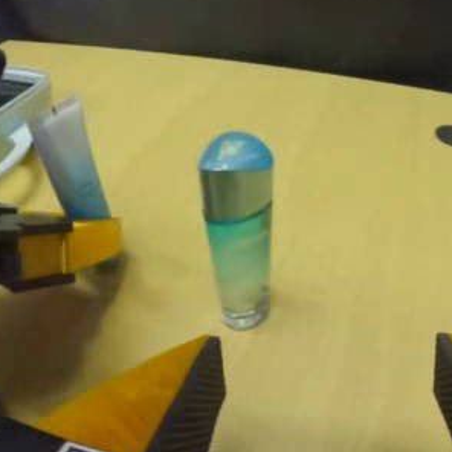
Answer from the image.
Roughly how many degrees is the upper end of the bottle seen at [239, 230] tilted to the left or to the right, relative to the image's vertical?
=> 4° left
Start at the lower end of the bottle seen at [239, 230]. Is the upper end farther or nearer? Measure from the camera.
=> Nearer
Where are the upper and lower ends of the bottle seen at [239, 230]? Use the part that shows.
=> [234, 131] and [247, 329]
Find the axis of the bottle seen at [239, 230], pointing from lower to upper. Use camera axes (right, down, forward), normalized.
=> x=-0.05, y=-0.75, z=-0.66
